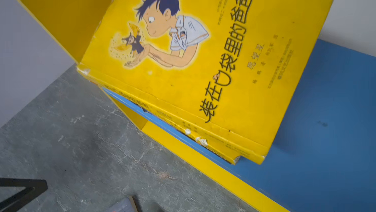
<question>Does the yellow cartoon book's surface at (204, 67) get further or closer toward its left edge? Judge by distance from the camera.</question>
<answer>Further.</answer>
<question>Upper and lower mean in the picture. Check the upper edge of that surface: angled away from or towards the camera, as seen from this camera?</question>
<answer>Away.</answer>
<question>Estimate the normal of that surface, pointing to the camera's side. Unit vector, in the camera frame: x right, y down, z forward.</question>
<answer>(-0.29, -0.35, -0.89)</answer>
